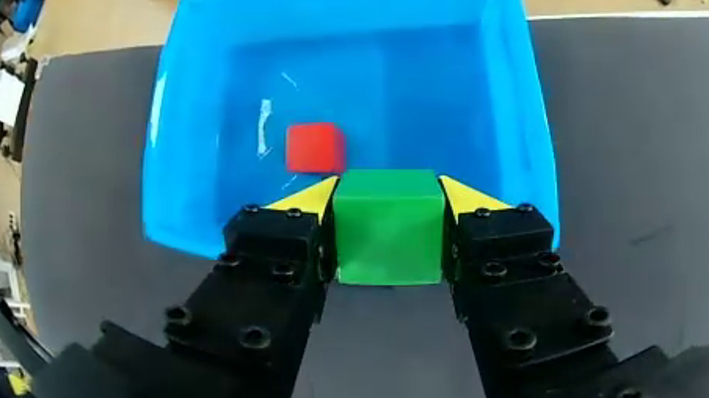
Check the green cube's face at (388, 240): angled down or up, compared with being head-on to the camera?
down
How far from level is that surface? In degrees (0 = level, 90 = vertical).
21 deg
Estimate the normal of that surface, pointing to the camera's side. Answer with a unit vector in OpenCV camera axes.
[-0.12, 0.34, -0.93]
